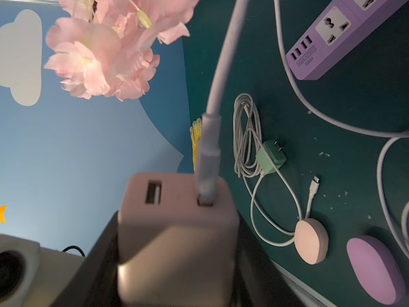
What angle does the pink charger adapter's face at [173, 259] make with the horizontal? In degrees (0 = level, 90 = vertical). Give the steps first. Normal (right, down, forward): (0.16, 0.35, -0.92)
Up: (-0.89, 0.12, -0.44)
Result: 72°
